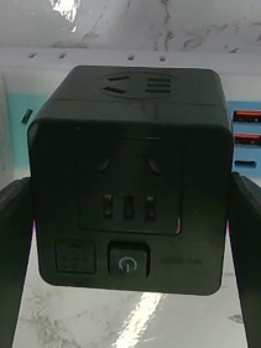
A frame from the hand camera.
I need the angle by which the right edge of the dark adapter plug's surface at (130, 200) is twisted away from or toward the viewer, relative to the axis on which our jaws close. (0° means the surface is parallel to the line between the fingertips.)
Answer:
toward by 4 deg
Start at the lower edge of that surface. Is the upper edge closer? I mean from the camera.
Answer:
yep
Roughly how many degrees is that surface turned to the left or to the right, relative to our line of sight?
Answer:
left by 6 deg
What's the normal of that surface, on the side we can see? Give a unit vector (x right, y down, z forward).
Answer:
[-0.09, 0.45, -0.89]
